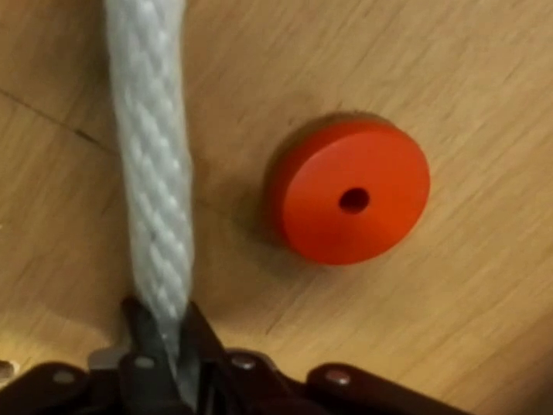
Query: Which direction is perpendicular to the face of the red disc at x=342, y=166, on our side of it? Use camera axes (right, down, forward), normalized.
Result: (0.27, 0.39, -0.88)
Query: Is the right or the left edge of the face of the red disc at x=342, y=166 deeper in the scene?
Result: Right
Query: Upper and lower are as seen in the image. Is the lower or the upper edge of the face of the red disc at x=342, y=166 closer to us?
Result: Upper
